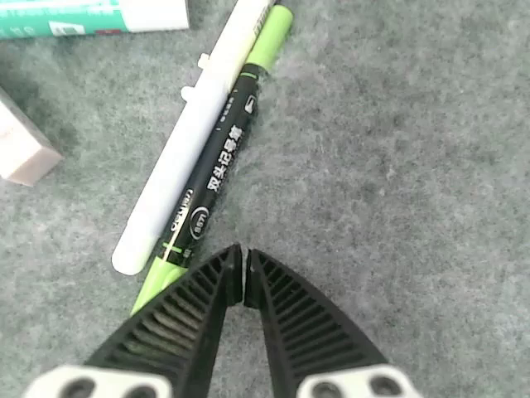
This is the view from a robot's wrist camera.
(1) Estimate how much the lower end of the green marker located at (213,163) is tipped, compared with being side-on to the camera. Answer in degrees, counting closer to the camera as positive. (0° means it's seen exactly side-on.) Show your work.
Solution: Ends: lower (144,318); upper (282,5)
Axis, upper to lower (right, down, forward): [-0.39, 0.92, -0.09]
Result: 8
